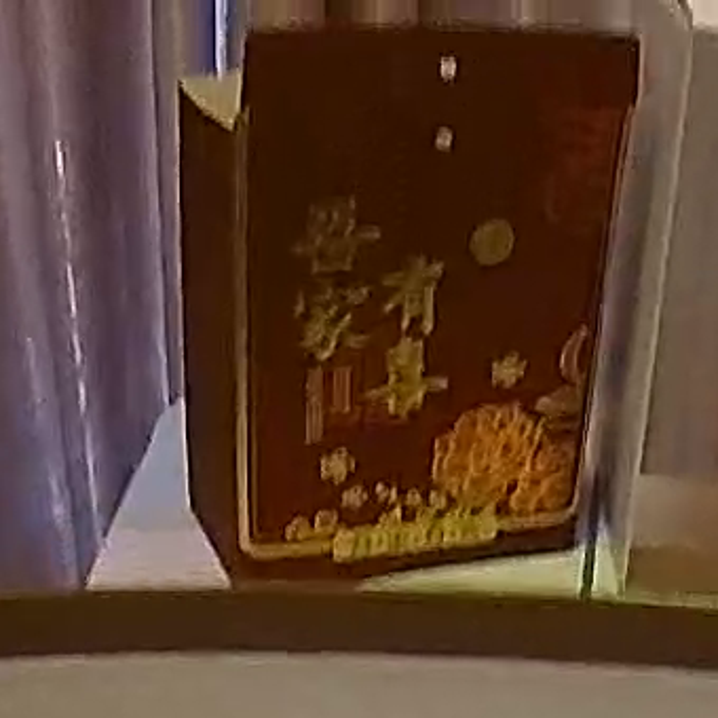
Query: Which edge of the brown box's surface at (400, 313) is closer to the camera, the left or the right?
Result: left
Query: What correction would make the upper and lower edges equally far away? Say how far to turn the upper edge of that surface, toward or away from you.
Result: turn it away from me by 19°
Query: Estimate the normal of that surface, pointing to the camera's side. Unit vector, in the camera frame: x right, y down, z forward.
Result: x=0.26, y=0.33, z=-0.90
